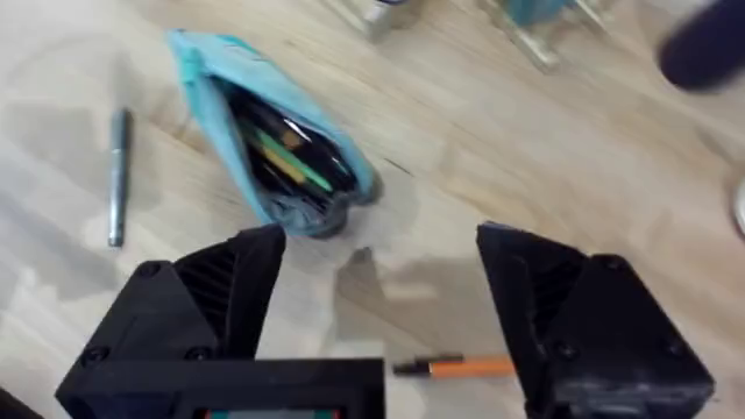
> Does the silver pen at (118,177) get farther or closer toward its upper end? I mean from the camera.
farther
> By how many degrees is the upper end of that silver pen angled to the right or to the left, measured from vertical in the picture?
right by 3 degrees
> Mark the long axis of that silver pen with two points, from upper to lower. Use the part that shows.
(122,108) and (115,246)
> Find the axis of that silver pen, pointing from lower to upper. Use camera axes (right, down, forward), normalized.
(-0.05, -0.99, 0.14)
